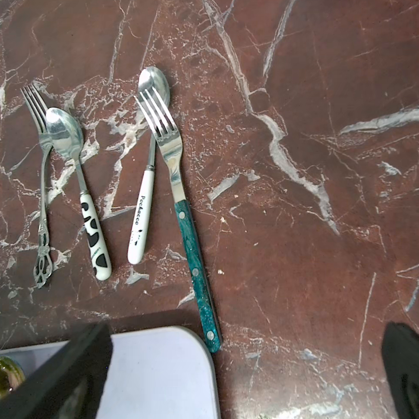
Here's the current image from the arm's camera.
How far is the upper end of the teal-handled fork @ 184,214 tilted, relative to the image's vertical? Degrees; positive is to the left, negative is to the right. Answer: 13
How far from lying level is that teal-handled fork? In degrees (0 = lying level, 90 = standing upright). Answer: 2 degrees
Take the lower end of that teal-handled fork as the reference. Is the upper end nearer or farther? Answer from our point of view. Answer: Farther
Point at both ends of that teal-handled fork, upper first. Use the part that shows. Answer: 155,86 and 215,352
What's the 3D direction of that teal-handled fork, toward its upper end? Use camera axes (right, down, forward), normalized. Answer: x=-0.26, y=-0.94, z=0.24
